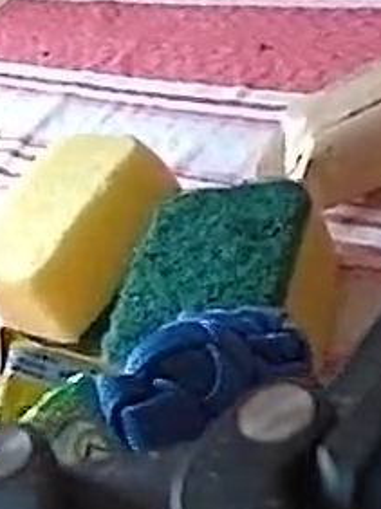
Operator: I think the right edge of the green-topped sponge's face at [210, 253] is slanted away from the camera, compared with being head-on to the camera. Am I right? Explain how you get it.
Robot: Normal (right, down, forward): x=-0.50, y=-0.72, z=-0.49
Result: no
